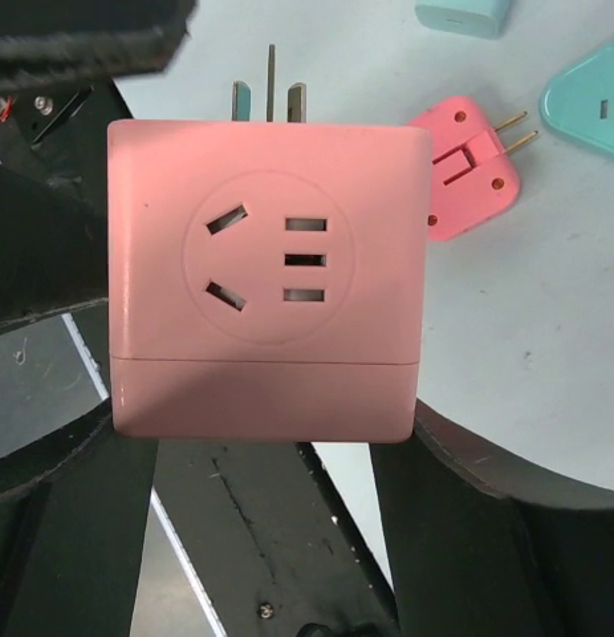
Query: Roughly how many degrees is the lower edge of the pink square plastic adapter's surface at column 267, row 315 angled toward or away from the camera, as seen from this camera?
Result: 7 degrees away
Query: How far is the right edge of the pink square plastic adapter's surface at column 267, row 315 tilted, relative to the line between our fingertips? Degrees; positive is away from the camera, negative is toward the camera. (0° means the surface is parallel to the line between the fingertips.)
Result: 1
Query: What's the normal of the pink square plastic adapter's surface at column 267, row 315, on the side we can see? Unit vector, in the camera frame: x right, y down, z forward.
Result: (0.08, 0.13, -0.99)
